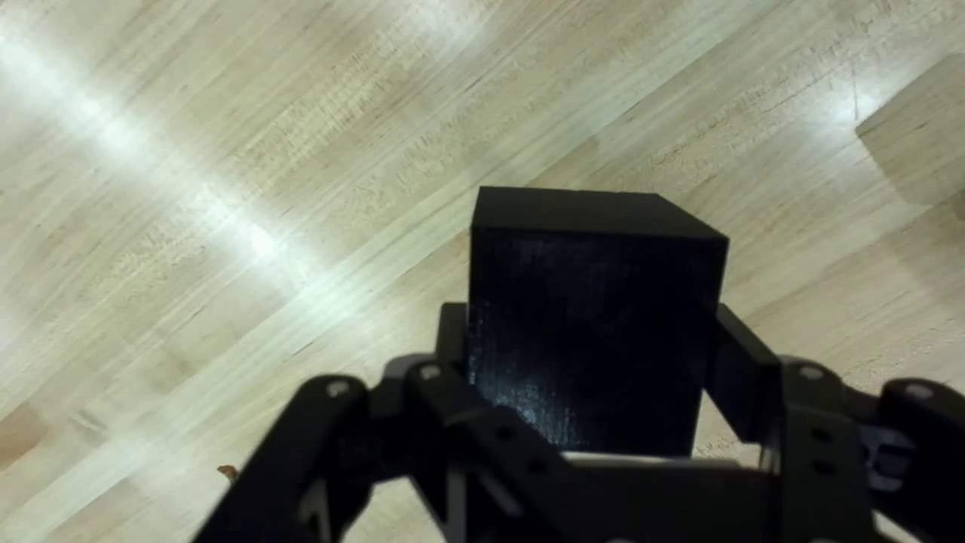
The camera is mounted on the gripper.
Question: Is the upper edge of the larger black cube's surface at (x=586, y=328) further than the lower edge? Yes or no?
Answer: no

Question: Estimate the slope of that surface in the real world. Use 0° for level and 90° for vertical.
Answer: 3°

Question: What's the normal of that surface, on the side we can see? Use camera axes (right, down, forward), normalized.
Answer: x=-0.05, y=0.29, z=-0.96

